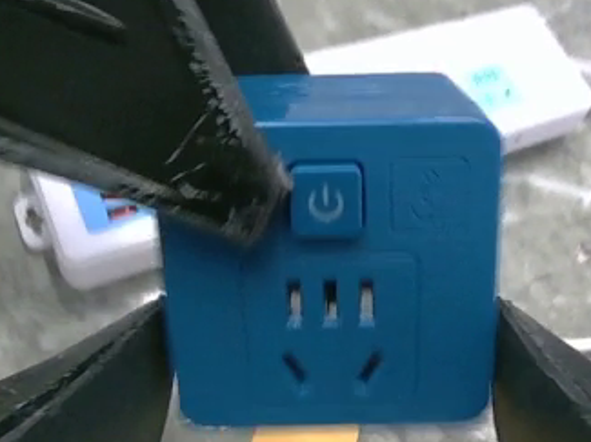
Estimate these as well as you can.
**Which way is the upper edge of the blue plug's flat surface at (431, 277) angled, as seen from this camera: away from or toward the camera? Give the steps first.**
Normal (right, down, forward): x=-0.04, y=0.31, z=-0.95
Result: Toward the camera

